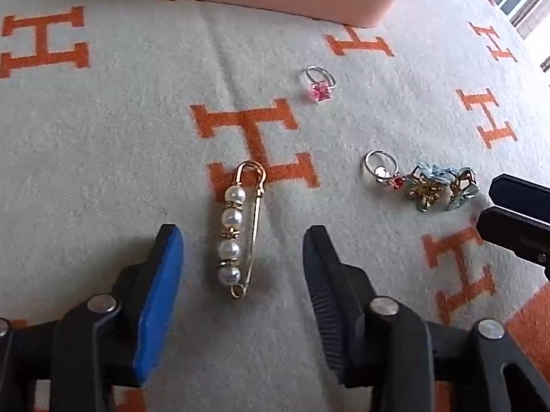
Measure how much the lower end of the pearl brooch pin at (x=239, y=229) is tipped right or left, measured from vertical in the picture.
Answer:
left by 9°
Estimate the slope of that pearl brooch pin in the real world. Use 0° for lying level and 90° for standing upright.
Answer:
2°
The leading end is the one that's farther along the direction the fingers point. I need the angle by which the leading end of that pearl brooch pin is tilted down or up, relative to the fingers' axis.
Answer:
up by 41°
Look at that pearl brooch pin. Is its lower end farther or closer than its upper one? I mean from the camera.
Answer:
closer
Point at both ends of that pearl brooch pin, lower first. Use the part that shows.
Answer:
(x=228, y=297) and (x=250, y=160)
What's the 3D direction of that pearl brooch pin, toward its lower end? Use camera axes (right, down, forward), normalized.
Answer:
x=-0.10, y=0.91, z=-0.41
